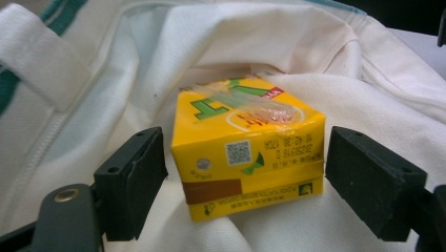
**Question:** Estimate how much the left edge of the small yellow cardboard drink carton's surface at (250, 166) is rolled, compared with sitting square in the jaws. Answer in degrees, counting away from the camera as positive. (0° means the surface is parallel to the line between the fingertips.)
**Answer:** -8

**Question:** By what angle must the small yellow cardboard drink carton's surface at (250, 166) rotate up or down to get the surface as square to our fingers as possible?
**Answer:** Turn it up by 1 degree

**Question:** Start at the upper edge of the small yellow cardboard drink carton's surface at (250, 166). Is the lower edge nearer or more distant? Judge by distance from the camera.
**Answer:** More distant

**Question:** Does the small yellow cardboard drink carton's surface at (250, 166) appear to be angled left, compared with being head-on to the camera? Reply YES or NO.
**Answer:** NO

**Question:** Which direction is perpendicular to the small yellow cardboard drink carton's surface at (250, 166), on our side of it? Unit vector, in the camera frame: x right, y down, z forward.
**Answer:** (0.14, 0.31, -0.94)

